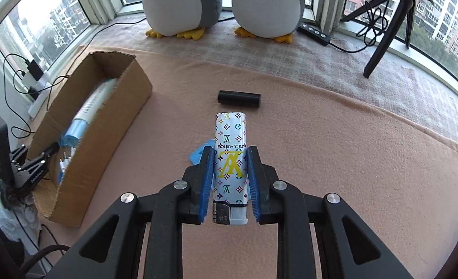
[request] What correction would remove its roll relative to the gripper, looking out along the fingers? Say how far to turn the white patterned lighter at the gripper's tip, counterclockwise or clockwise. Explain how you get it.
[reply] Ends: upper 229,112; lower 231,224
Axis, lower to upper (right, down, forward): (-0.02, -0.96, 0.29)
Fingers: (0.00, -0.43, 0.90)
Result: turn it clockwise by 2°
